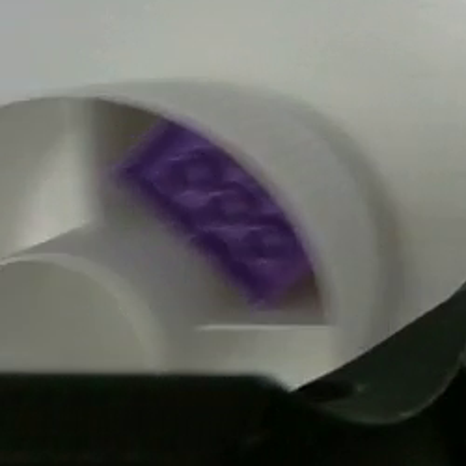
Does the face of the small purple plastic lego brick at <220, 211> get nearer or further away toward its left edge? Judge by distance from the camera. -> further away
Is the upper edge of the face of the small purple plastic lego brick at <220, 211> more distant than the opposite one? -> nope
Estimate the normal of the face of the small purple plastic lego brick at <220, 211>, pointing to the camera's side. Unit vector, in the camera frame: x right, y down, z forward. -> [-0.42, 0.31, -0.85]
